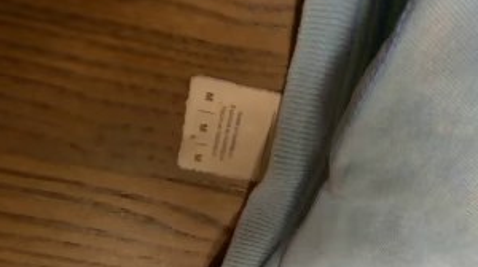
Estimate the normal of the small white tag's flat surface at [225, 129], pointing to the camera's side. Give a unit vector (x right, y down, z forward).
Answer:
[0.02, 0.38, -0.93]
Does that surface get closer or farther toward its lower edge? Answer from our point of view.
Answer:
farther
